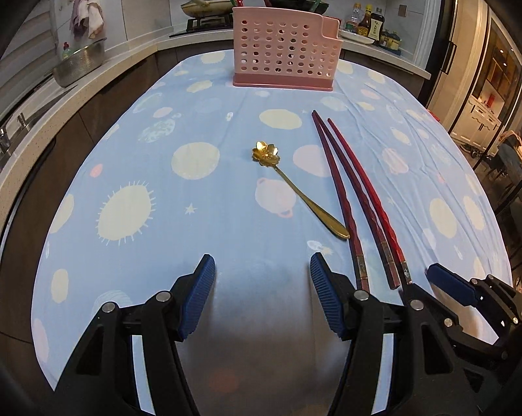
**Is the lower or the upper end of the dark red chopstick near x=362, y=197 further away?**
upper

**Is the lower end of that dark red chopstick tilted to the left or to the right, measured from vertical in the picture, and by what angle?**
right by 25°

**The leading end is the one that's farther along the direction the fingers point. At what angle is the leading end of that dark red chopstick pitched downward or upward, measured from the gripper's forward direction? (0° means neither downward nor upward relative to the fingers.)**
up by 40°

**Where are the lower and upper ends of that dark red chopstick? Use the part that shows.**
x=396, y=288 and x=314, y=112

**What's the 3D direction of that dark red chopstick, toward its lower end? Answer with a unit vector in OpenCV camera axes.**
x=0.13, y=0.83, z=-0.55

